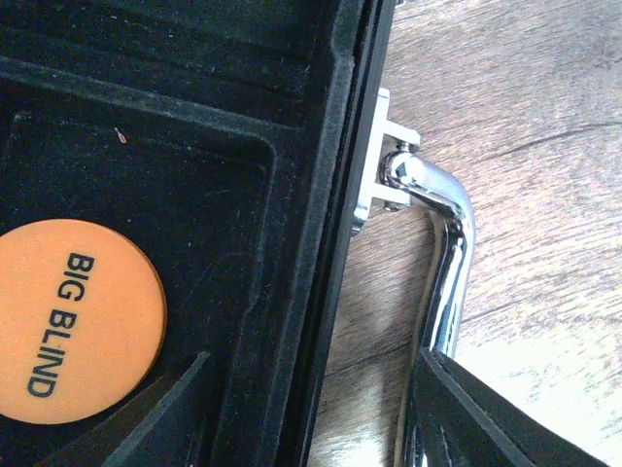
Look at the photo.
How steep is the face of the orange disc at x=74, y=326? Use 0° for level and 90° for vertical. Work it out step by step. Normal (right, down, forward): (0.15, -0.08, -0.99)
Up: (0.12, -0.08, -0.99)
Result: 2°
